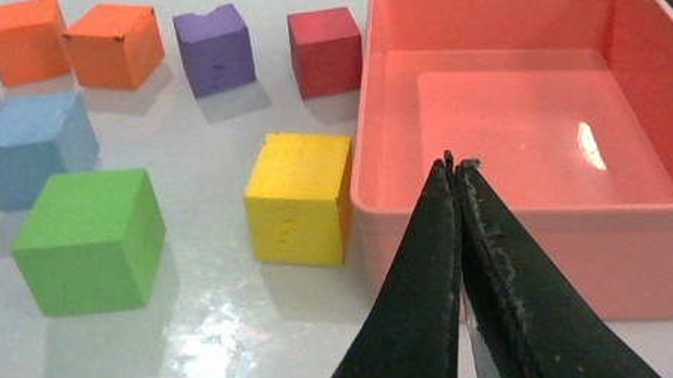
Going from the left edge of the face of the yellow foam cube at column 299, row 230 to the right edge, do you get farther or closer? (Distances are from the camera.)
closer
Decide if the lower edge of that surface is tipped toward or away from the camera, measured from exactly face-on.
away from the camera
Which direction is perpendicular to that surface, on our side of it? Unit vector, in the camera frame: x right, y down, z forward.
(-0.17, 0.70, -0.69)
